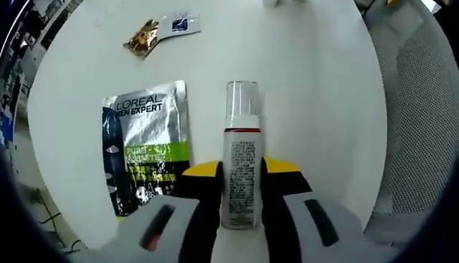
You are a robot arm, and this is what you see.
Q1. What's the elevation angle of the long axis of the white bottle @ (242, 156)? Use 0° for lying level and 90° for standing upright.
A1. 3°.

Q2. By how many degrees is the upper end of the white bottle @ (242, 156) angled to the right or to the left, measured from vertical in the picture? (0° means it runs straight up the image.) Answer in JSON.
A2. {"direction": "none", "degrees": 0}

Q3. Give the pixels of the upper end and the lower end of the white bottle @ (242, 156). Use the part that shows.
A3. (241, 81) and (240, 229)

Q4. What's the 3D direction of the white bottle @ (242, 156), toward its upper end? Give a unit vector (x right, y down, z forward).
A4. (0.02, -0.98, 0.19)

